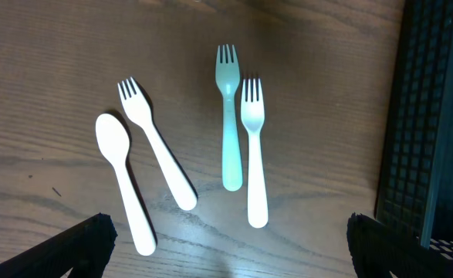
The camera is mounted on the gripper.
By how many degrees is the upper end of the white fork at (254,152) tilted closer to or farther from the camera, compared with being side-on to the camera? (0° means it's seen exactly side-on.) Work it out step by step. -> Ends: upper (250,78); lower (258,227)
Axis, lower to upper (right, down, forward): (-0.06, -1.00, -0.04)
Result: closer by 6°
